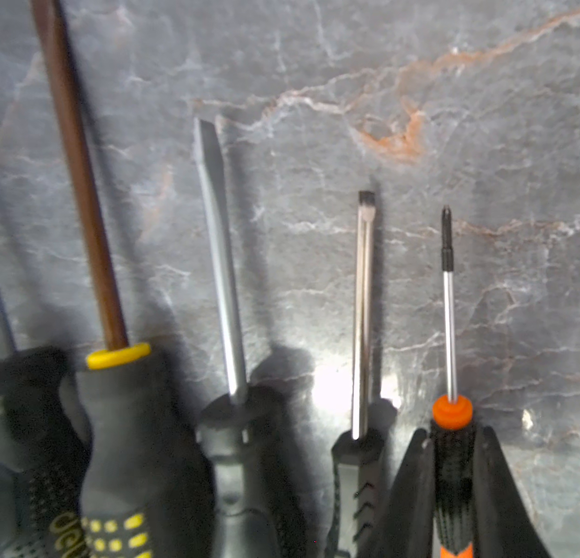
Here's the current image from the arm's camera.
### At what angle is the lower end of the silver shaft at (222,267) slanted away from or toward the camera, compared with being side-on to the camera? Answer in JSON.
{"direction": "away", "degrees": 4}

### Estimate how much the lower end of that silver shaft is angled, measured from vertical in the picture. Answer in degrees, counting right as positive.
7

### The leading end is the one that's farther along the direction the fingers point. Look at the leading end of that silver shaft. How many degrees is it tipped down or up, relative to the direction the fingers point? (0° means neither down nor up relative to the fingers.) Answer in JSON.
{"direction": "up", "degrees": 71}

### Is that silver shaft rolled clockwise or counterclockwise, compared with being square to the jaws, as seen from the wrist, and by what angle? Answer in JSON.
{"direction": "counterclockwise", "degrees": 3}

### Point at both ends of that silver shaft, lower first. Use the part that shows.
(240,405) and (204,119)

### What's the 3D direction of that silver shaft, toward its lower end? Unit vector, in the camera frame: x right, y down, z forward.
x=0.10, y=0.99, z=0.11

